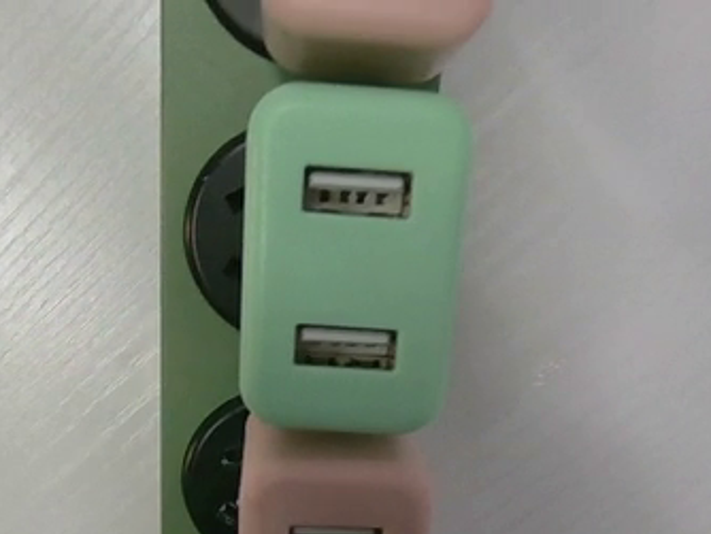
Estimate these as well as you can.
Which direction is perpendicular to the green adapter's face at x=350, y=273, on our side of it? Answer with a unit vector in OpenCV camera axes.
[0.04, 0.10, -0.99]
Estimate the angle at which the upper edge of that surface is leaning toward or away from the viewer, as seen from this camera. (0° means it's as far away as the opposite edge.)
6° toward the viewer
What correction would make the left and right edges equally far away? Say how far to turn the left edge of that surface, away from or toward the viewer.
turn it 2° away from the viewer
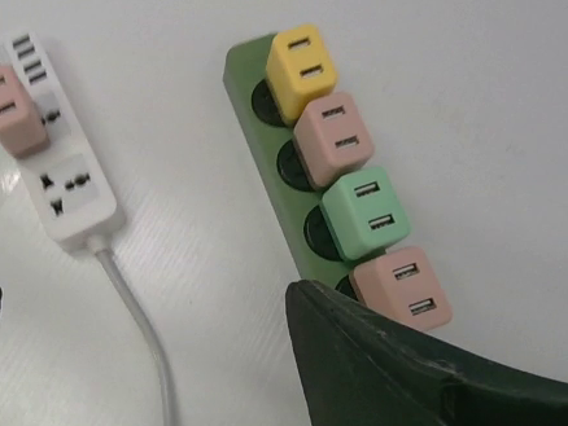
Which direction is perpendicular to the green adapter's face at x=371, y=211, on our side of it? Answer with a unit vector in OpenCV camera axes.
[0.14, -0.25, -0.96]
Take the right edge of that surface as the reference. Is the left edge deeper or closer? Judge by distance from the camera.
closer
